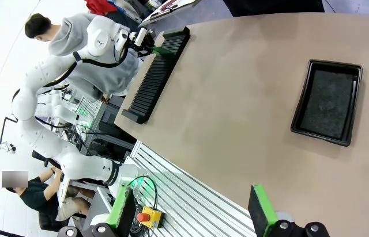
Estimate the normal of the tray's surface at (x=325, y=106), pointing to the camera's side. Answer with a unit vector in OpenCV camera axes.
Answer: x=-0.67, y=-0.38, z=-0.64
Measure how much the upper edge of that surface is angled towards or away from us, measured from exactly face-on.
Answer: Away from us by 26 degrees
